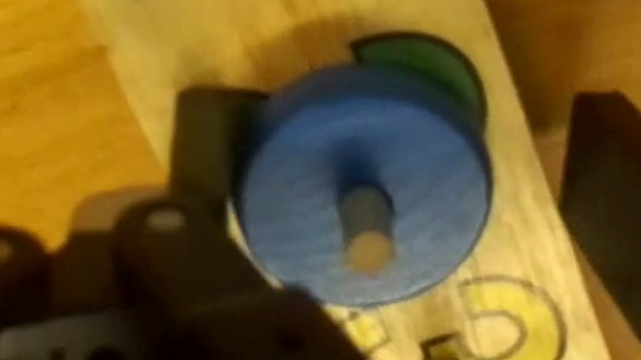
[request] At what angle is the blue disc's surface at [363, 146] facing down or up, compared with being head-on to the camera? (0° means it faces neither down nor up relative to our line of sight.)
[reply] 26 deg down
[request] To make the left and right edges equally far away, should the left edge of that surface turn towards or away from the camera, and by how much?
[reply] Turn it 7 deg away from the camera
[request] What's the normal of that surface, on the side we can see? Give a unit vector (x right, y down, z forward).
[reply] [0.08, 0.46, -0.88]
